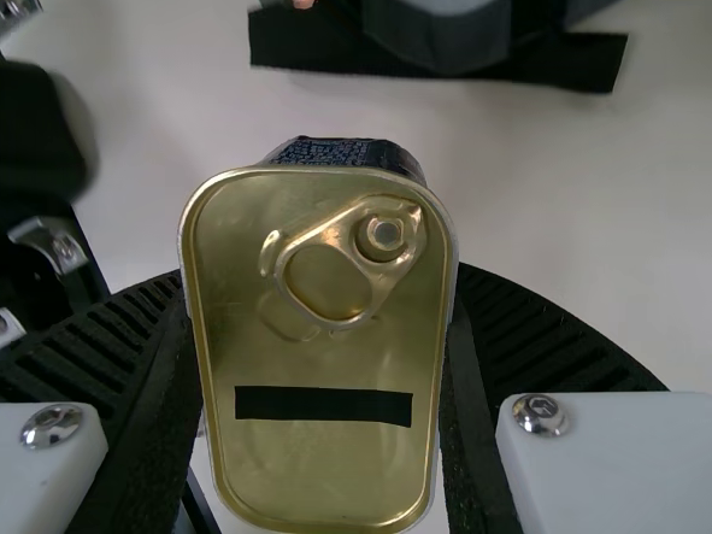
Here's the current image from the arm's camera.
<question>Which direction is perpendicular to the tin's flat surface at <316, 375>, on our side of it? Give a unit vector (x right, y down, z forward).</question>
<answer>[-0.06, 0.30, -0.95]</answer>
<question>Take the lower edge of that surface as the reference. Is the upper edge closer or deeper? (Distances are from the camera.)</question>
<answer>closer</answer>
